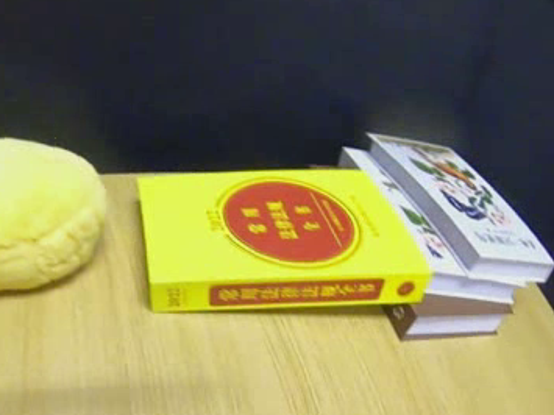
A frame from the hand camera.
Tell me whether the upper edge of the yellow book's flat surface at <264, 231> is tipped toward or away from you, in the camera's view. away
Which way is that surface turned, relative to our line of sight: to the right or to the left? right
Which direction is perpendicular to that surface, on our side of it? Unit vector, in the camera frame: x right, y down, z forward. [0.10, -0.81, -0.57]
